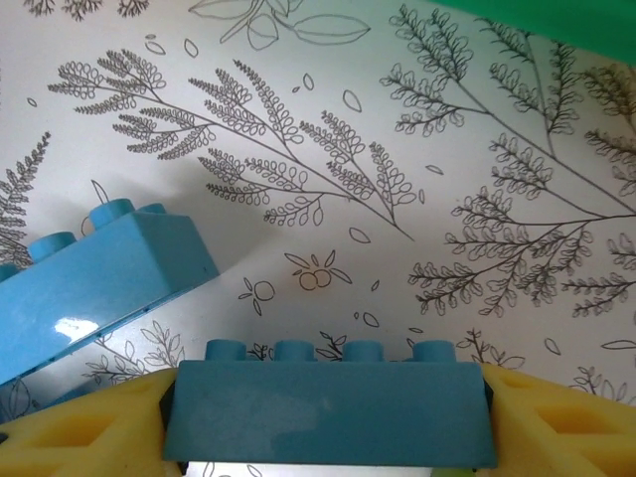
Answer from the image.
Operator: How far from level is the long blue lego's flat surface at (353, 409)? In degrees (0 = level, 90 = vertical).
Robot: 21°
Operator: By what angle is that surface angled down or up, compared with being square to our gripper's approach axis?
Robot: up by 44°
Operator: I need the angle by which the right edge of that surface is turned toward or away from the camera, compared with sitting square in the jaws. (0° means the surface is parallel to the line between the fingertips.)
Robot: toward by 1°
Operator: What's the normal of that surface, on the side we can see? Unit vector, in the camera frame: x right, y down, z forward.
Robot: x=-0.03, y=-0.32, z=-0.95
